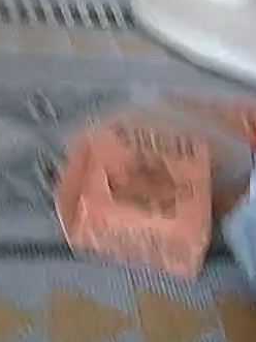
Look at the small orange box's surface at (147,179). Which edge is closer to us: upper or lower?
The lower edge.
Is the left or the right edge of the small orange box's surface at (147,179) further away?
The right edge.
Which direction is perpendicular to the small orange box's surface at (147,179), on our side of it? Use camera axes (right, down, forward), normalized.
[0.21, -0.79, -0.58]
